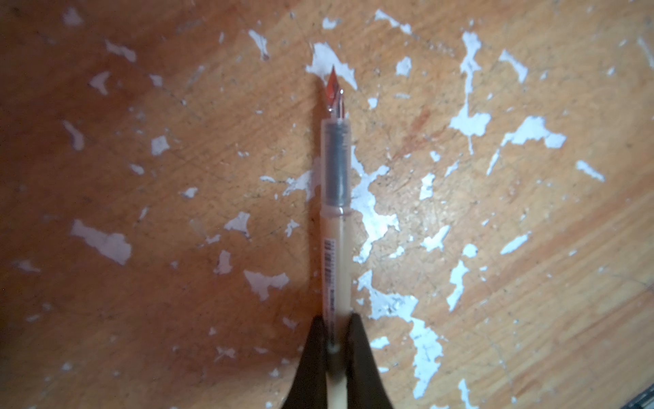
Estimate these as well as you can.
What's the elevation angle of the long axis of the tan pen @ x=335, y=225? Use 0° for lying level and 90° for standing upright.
2 deg
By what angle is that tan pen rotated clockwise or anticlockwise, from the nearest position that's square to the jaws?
anticlockwise by 1 deg
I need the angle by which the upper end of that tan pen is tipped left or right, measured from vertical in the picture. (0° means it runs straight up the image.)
0 deg
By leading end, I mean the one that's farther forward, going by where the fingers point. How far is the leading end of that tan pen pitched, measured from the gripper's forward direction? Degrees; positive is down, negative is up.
-72
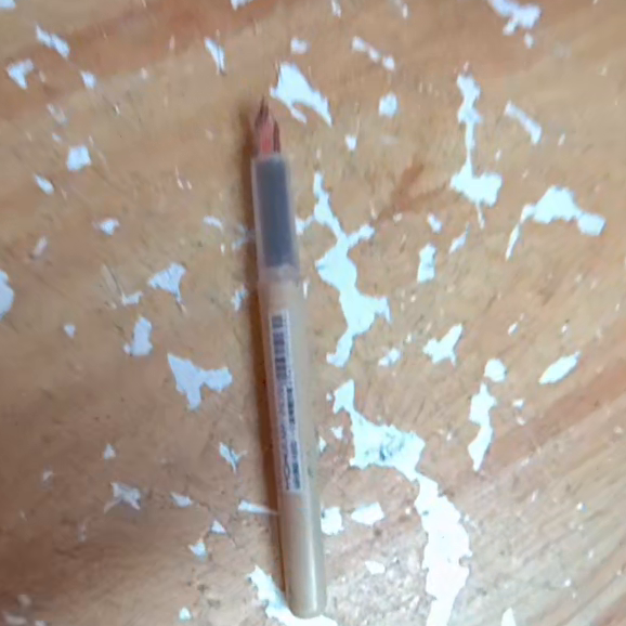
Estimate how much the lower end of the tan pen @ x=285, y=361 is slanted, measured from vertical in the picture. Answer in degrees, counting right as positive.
5
